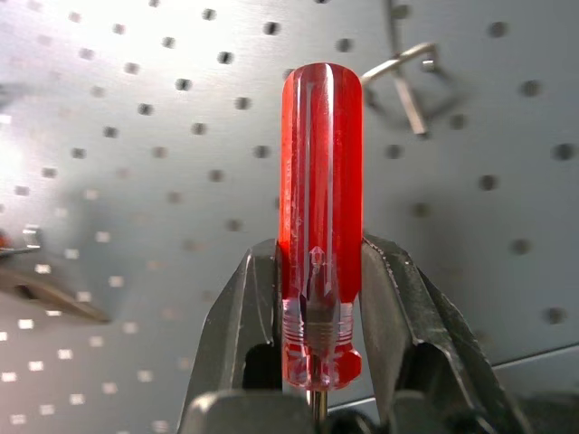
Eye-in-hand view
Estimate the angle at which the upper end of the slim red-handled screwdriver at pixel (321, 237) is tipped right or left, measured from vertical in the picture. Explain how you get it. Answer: Ends: upper (324, 63); lower (317, 419)
Result: 1° right
